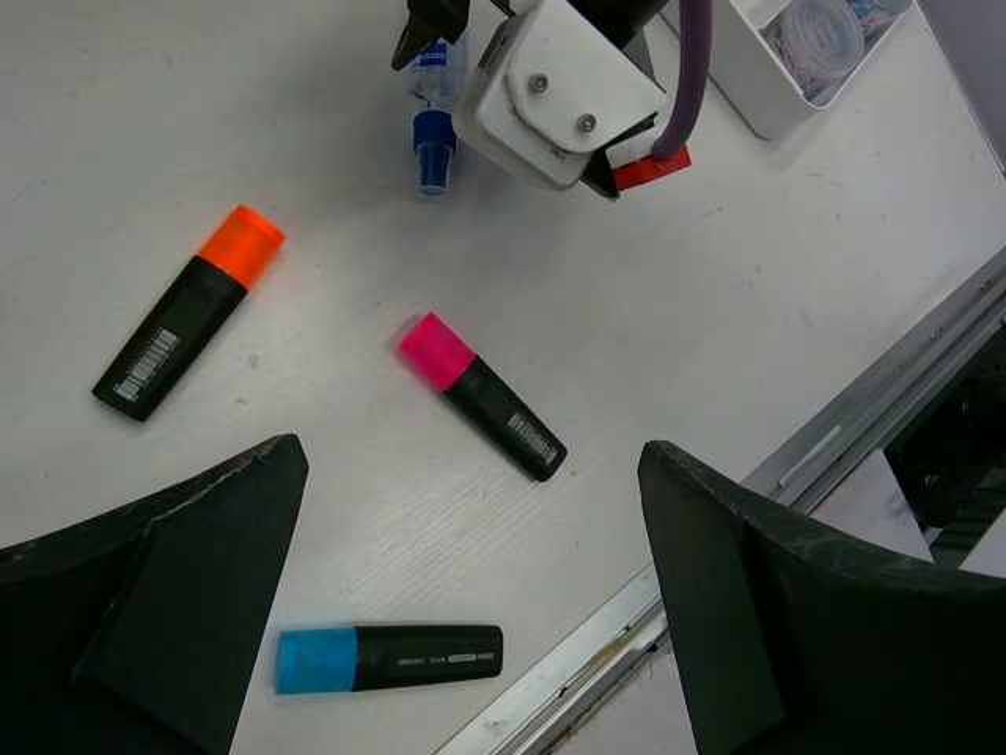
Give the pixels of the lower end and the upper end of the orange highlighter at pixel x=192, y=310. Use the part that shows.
x=114, y=408 and x=265, y=219
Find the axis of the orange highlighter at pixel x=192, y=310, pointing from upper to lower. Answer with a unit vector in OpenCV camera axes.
(-0.48, 0.82, -0.32)
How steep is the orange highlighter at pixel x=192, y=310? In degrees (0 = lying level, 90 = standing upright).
2°
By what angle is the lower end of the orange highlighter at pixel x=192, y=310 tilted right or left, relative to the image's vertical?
39° left
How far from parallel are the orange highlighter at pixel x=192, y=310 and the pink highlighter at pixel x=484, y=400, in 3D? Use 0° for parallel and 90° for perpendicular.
80°
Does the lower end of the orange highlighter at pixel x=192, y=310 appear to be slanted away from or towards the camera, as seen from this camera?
Towards
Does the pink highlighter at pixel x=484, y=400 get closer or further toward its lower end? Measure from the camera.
Further
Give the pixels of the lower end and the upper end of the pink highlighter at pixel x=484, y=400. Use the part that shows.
x=555, y=472 and x=414, y=327
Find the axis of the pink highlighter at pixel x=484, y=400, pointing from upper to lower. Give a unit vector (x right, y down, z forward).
(0.67, 0.70, 0.23)
